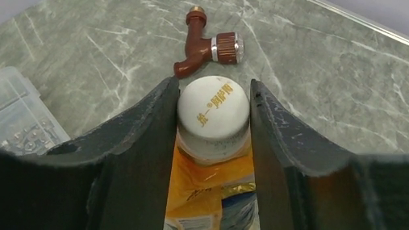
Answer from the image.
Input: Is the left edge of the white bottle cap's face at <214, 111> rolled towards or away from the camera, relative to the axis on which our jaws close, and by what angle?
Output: 2 degrees towards
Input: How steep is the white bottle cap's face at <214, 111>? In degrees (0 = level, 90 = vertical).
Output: 9 degrees
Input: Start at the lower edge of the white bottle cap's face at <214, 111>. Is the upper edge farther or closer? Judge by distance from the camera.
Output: farther
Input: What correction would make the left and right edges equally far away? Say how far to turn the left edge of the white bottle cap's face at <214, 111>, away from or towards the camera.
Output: 0 degrees
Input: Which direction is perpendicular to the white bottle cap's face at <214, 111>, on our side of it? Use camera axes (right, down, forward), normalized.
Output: (-0.03, -0.37, -0.93)
